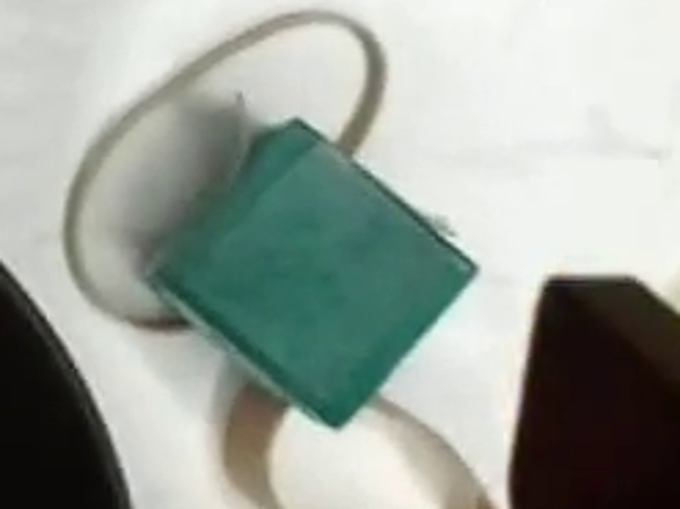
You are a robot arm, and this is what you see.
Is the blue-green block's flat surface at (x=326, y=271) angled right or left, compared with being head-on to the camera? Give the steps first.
Normal (right, down, forward): [0.18, 0.03, -0.98]
Result: right
